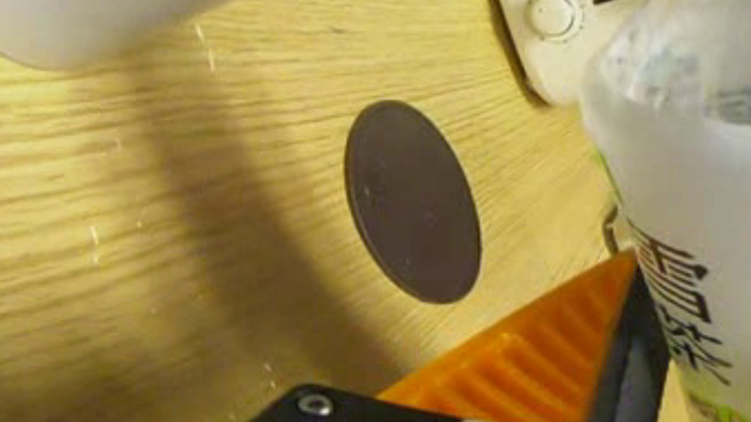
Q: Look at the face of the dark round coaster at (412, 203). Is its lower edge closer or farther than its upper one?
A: closer
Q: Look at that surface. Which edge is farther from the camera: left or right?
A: right
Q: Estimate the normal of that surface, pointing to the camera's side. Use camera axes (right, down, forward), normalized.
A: x=0.77, y=-0.21, z=-0.60
